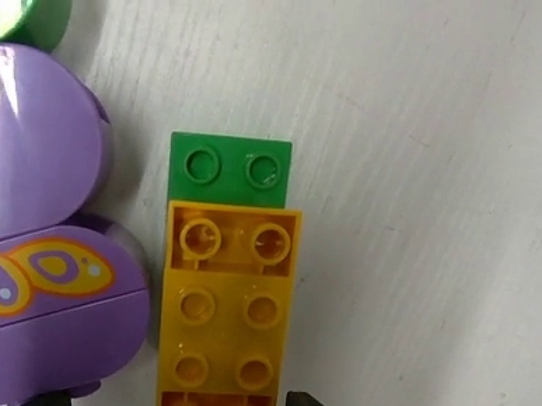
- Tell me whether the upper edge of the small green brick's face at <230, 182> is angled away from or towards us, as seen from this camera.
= away
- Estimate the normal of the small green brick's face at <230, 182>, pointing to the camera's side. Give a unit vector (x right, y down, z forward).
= [0.19, -0.15, -0.97]
